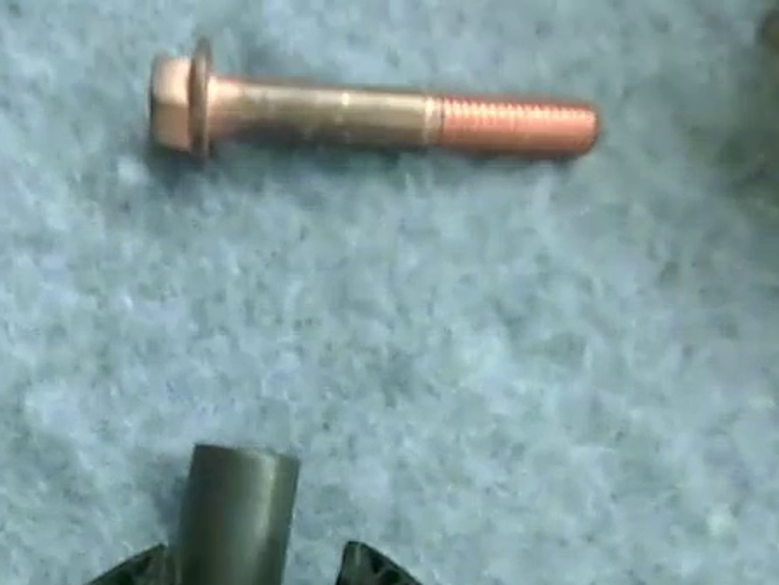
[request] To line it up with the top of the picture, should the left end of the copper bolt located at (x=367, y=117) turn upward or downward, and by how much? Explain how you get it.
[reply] Ends: left (x=151, y=103); right (x=598, y=132)
Result: turn it downward by 4°
